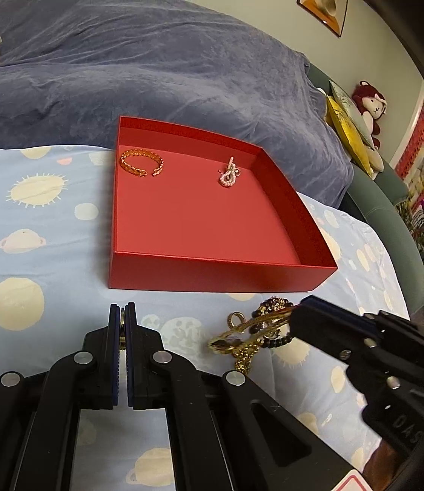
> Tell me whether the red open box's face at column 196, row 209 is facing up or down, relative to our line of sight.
Up.
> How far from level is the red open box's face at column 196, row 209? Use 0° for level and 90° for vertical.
1 degree.
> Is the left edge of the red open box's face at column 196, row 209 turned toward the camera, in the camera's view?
Yes.
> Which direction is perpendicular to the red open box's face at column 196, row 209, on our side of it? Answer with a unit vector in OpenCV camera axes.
(0.41, -0.59, -0.69)
